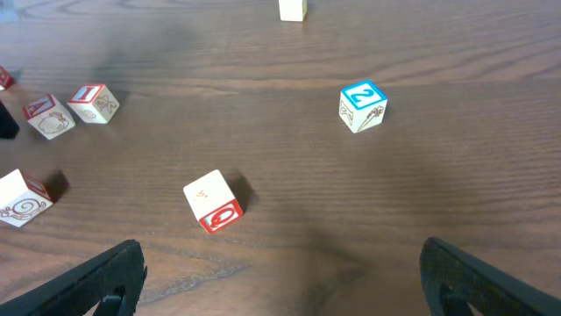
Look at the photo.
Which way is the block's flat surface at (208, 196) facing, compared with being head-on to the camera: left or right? left
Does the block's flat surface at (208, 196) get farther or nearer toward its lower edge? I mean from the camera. nearer
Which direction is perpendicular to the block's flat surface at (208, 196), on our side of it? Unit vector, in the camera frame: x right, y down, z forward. x=-0.09, y=-0.57, z=-0.82
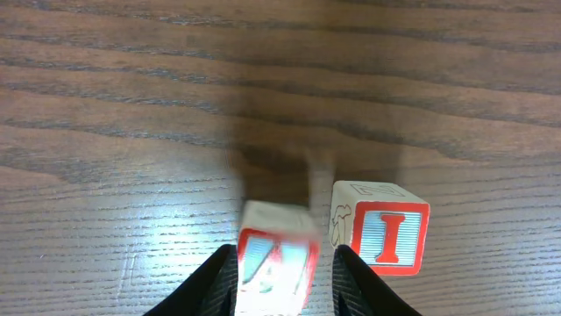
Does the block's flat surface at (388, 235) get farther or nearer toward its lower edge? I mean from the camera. farther
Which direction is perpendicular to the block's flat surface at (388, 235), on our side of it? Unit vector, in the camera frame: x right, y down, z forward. x=0.07, y=0.15, z=-0.99
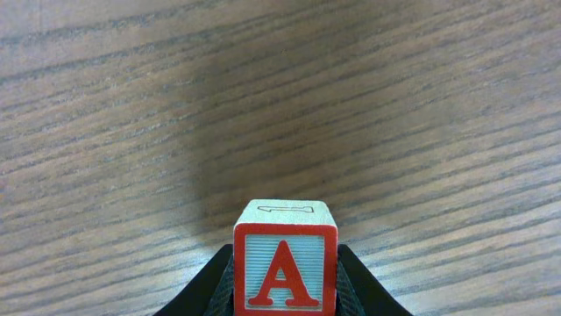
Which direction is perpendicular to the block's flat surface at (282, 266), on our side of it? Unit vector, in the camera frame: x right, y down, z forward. x=-0.02, y=-0.05, z=-1.00
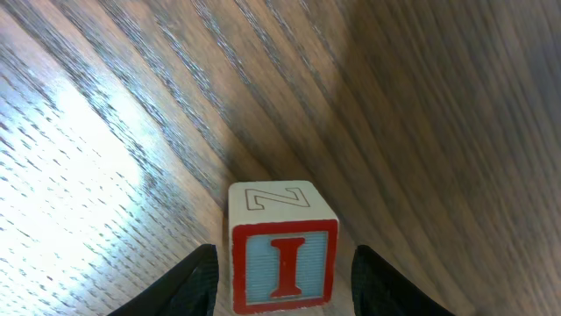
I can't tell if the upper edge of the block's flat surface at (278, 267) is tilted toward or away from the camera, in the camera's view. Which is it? toward
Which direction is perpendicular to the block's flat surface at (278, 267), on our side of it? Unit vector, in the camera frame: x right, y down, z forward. x=0.18, y=0.25, z=-0.95
